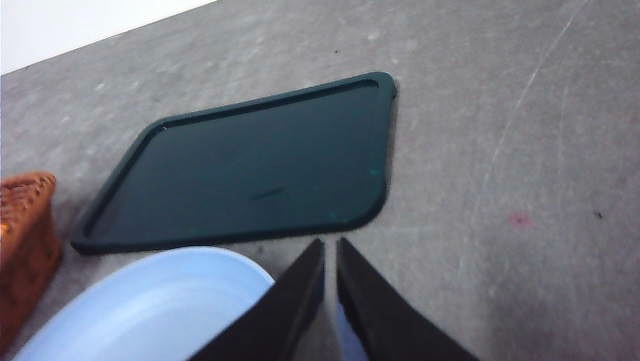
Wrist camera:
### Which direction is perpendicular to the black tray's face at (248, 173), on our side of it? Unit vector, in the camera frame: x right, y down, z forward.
[-0.36, -0.68, -0.64]

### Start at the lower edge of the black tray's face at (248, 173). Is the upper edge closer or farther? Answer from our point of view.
farther

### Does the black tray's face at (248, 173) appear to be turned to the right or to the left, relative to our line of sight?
left

